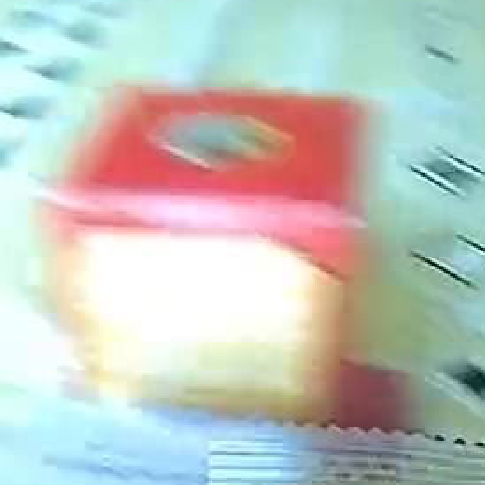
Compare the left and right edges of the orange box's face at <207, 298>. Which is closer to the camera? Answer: right
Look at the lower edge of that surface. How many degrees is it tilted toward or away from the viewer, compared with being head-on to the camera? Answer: 29 degrees away
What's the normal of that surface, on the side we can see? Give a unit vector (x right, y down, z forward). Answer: [-0.11, 0.43, -0.90]
